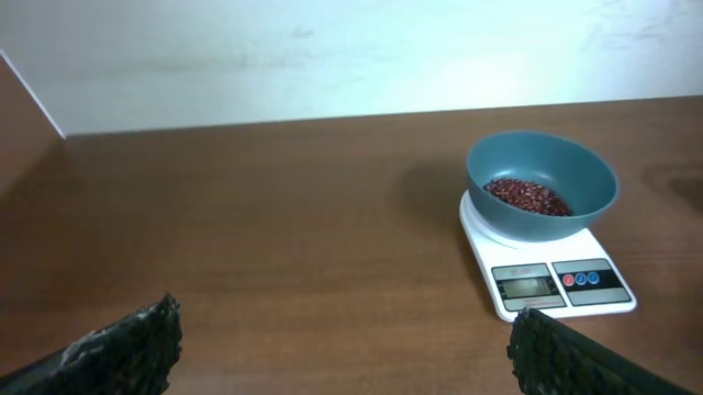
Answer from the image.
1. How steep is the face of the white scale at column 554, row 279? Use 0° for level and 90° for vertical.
7°
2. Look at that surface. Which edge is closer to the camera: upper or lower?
lower
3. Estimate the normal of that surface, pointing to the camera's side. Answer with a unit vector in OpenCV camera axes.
(-0.03, -0.66, -0.75)
